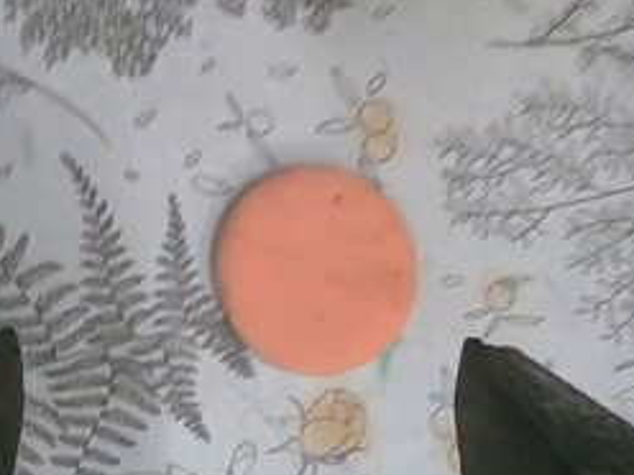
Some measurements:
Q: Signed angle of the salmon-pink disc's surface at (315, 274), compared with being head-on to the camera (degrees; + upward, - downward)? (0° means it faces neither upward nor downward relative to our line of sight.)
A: 2
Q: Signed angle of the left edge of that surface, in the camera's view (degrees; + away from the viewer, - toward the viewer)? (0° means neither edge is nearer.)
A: -17
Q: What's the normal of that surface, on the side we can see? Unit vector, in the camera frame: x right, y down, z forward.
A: [0.30, -0.07, -0.95]
